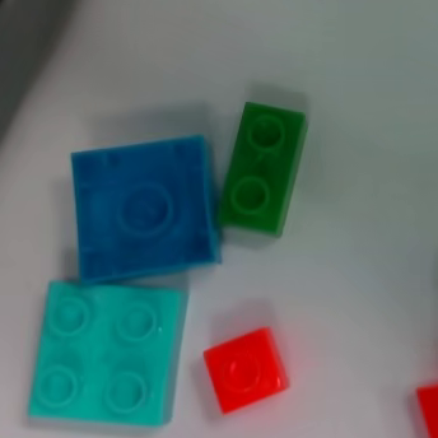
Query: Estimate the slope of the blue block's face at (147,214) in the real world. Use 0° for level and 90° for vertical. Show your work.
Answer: Normal (right, down, forward): (-0.22, -0.11, -0.97)
Up: (-0.21, -0.11, -0.97)
Result: 1°
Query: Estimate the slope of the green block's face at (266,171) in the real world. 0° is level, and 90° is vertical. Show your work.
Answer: Normal (right, down, forward): (-0.22, -0.16, -0.96)
Up: (-0.21, -0.11, -0.97)
Result: 3°
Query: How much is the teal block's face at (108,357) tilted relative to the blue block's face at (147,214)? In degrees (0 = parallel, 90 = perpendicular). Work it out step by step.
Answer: Normal (right, down, forward): (-0.23, -0.13, -0.97)
Other normal: (-0.22, -0.11, -0.97)
Result: 1°
